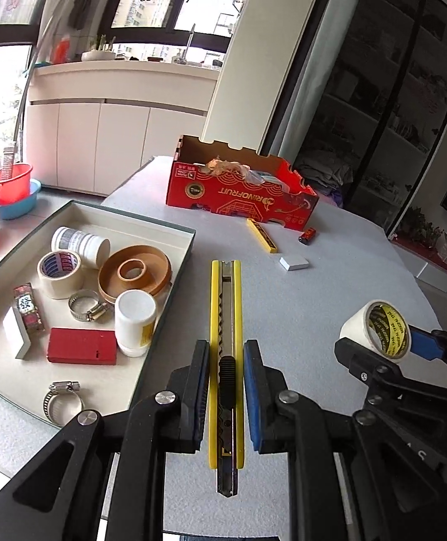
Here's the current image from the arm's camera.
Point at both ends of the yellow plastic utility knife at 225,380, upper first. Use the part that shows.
225,260 and 225,497
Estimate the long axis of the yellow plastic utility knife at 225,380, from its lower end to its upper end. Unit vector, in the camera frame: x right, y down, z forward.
x=0.00, y=-0.82, z=0.57
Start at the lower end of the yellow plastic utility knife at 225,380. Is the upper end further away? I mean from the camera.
yes
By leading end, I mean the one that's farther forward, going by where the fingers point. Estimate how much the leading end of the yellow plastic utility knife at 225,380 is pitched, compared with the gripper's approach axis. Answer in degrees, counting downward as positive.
-43
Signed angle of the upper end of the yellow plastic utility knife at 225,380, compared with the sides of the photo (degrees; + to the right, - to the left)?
0
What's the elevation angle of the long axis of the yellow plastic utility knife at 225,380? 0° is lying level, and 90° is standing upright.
15 degrees
